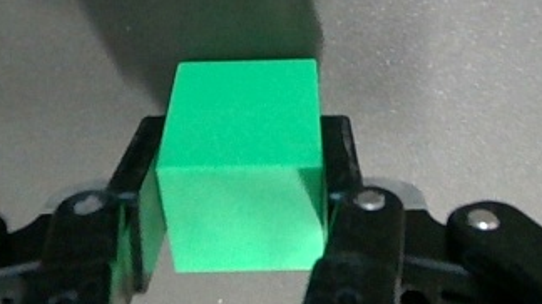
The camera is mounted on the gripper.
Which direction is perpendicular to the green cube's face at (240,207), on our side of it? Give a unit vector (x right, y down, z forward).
[-0.02, 0.66, -0.75]
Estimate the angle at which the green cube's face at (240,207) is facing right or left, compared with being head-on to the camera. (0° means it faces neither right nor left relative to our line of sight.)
5° left.
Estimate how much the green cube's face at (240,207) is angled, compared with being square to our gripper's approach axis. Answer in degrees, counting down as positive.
18
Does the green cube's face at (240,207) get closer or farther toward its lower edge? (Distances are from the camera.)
Farther.
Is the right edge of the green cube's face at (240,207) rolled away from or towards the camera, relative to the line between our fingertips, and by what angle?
0°.
